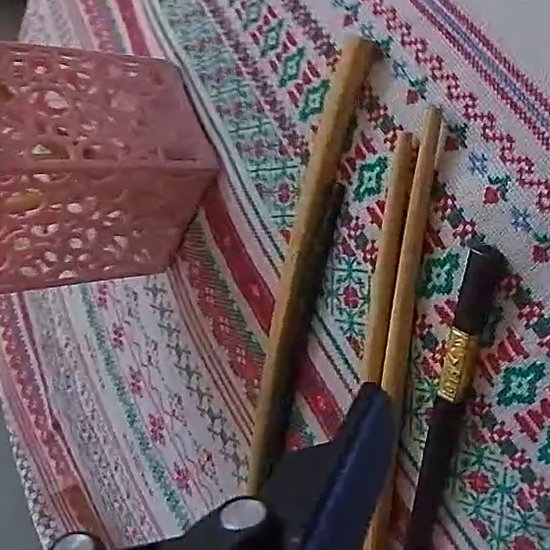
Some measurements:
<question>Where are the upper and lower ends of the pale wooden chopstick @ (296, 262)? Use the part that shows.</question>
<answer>(362, 38) and (252, 491)</answer>
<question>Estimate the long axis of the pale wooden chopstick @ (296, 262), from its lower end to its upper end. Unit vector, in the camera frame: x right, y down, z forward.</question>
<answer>x=0.21, y=-0.89, z=-0.40</answer>
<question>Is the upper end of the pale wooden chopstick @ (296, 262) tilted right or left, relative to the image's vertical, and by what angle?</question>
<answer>Right by 14 degrees.</answer>
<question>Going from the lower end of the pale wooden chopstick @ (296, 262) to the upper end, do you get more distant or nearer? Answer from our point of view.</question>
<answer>Nearer.</answer>
